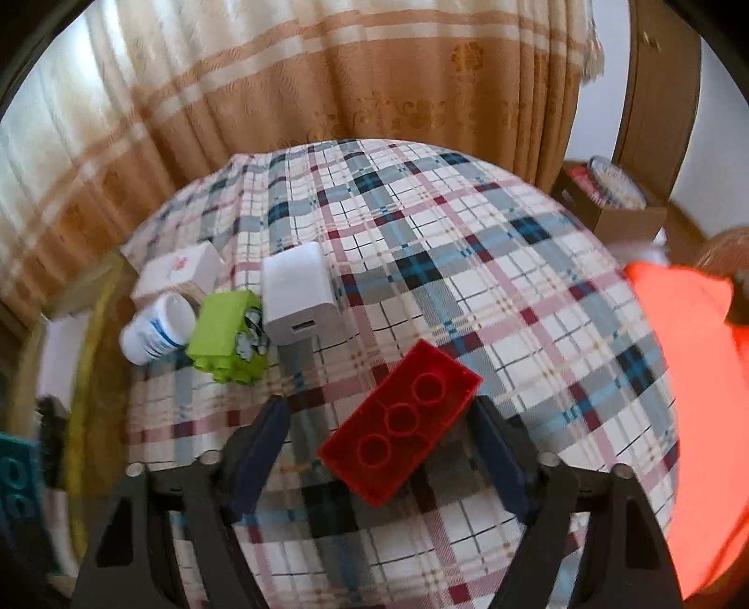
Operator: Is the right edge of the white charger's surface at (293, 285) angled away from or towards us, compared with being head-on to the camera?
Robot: towards us
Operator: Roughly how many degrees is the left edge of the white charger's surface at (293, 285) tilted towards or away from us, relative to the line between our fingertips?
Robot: 8 degrees away from us
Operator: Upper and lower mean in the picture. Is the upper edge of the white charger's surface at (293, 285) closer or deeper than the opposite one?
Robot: deeper
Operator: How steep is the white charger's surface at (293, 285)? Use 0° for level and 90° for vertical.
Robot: 4 degrees
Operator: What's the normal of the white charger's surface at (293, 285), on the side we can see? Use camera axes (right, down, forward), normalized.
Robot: x=-0.14, y=-0.60, z=-0.79
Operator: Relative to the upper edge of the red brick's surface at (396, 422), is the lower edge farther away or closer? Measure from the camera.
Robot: closer
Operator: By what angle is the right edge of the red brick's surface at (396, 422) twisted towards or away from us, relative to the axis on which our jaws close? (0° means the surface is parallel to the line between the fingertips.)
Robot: 7 degrees towards us
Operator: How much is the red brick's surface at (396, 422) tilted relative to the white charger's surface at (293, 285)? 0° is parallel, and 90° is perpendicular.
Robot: 3 degrees
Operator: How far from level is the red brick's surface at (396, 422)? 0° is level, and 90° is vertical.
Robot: 5 degrees
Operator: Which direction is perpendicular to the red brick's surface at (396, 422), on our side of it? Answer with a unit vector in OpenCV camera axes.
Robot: x=-0.13, y=-0.55, z=-0.82
